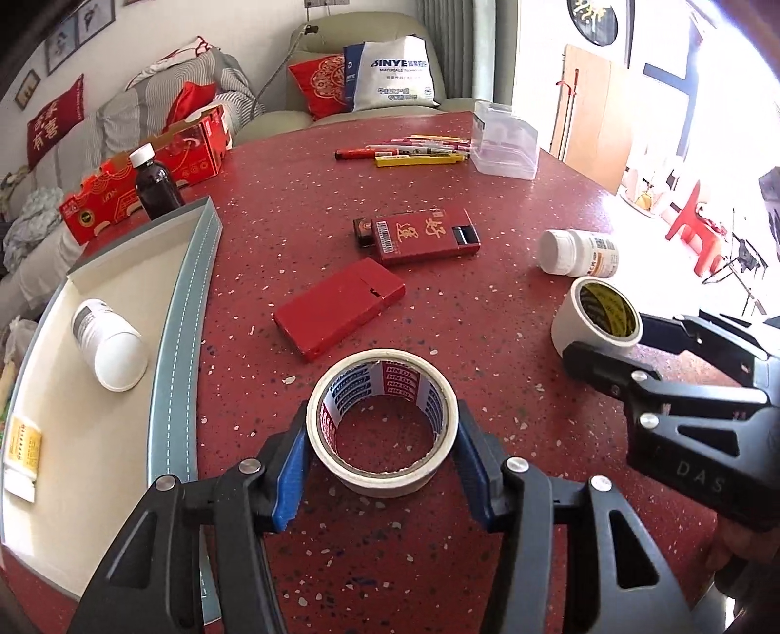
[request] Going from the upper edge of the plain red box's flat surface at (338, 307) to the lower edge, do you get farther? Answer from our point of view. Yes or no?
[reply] No.
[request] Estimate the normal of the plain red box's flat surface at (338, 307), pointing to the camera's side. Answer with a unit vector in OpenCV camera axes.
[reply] (-0.01, -0.62, -0.78)
